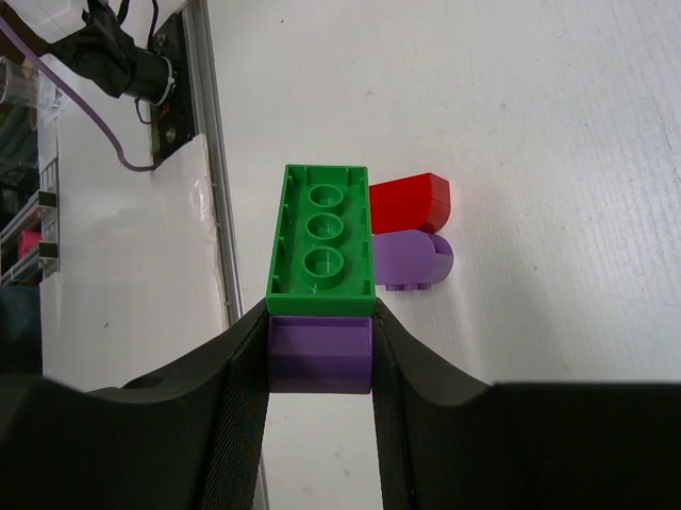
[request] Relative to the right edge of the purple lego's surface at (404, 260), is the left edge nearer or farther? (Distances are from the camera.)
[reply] farther
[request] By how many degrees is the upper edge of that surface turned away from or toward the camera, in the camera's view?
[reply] away from the camera by 3 degrees
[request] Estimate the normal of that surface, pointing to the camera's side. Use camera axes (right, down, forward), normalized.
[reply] [-0.60, -0.06, -0.80]
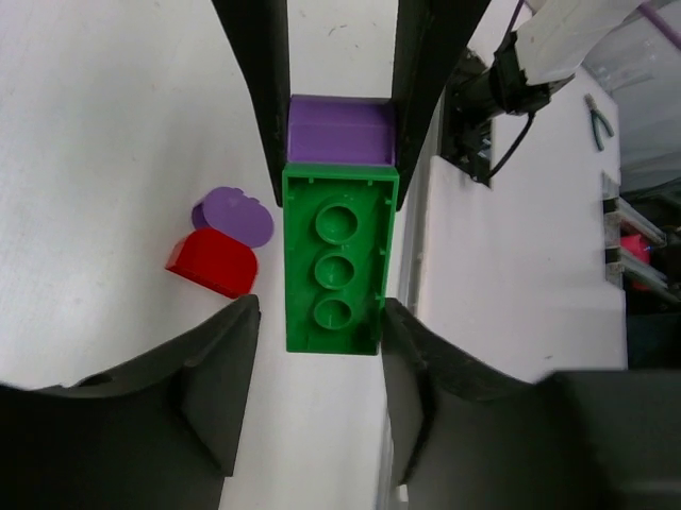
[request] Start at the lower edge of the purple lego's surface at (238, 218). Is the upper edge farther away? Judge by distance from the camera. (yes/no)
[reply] yes
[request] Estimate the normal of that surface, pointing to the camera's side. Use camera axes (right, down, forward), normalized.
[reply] [0.59, -0.16, -0.79]
